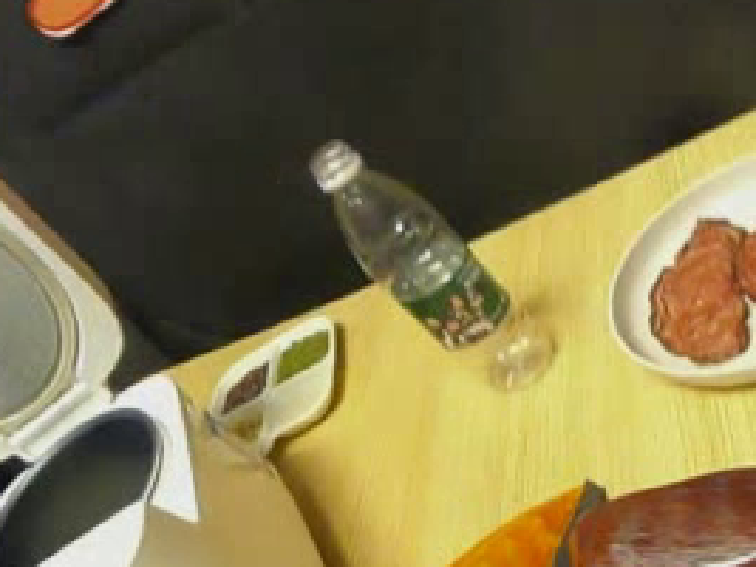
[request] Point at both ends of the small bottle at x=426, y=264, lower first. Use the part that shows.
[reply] x=540, y=374 and x=317, y=150
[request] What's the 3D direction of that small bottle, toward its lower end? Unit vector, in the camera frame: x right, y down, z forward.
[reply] x=0.63, y=0.70, z=0.34
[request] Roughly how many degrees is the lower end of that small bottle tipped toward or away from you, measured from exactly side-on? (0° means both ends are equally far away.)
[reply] Away by 22°.
